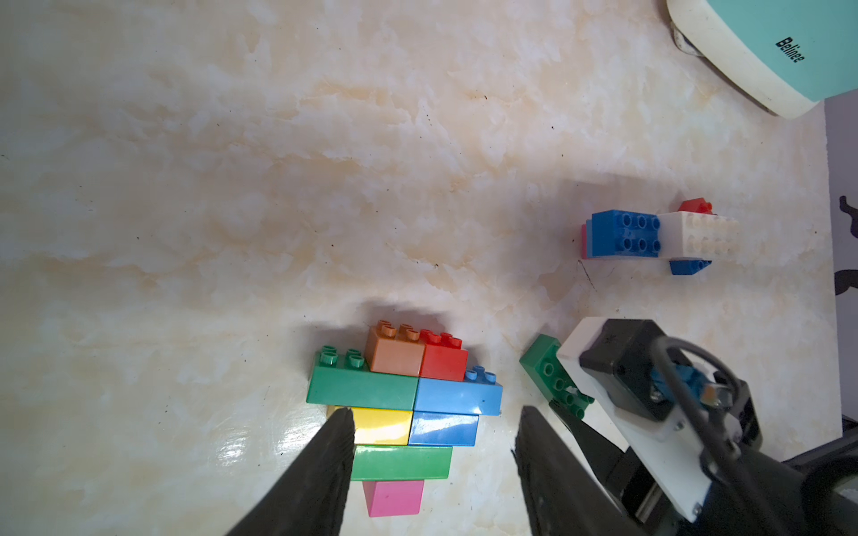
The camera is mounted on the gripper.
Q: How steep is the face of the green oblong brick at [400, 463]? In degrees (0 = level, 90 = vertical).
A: 0°
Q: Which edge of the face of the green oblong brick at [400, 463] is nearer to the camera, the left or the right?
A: left
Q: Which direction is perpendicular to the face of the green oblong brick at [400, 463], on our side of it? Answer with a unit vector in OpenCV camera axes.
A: (0.35, -0.02, -0.93)
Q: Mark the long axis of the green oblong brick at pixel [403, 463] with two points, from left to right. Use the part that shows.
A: [352, 463] and [453, 463]
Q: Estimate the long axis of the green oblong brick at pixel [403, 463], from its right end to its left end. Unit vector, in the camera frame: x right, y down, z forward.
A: (-0.91, -0.22, -0.34)
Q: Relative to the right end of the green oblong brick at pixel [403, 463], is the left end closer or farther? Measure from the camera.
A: closer
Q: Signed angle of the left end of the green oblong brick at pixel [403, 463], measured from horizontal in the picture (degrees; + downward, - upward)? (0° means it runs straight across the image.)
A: 0
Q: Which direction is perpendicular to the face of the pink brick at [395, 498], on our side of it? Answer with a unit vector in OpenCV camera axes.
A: (0.34, 0.01, -0.94)
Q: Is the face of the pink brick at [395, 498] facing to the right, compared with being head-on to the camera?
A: yes
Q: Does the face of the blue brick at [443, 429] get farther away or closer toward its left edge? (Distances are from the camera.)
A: closer
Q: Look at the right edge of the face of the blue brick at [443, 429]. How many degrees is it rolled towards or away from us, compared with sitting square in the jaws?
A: away by 24°
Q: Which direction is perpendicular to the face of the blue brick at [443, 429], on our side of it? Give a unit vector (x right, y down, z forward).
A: (0.39, -0.01, -0.92)
